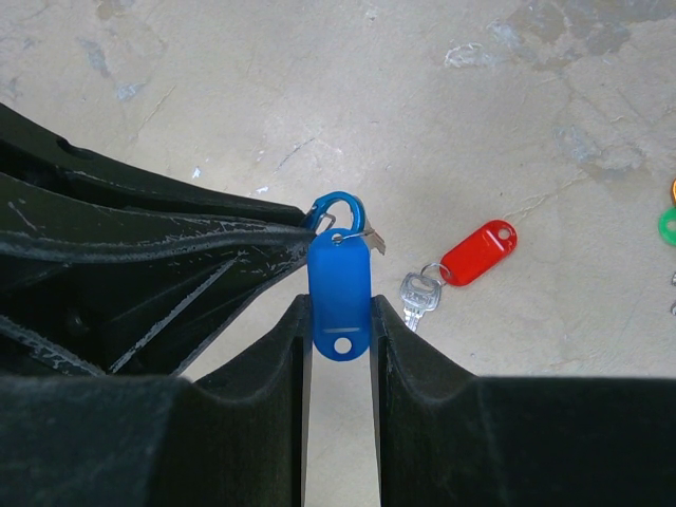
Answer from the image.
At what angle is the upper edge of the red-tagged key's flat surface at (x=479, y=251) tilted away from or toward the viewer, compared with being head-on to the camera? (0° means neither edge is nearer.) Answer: Away by 1°
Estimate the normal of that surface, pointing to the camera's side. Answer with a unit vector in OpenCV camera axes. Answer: (-0.32, -0.01, -0.95)
